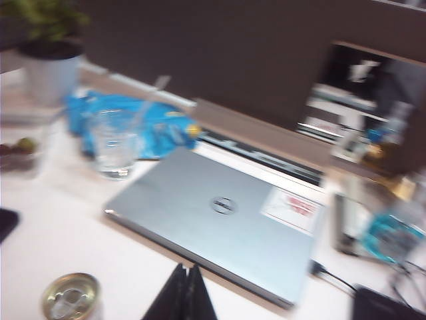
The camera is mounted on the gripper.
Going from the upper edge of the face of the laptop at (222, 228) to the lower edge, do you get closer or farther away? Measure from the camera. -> Closer
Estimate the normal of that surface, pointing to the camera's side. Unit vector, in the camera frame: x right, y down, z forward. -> x=0.15, y=-0.81, z=-0.57
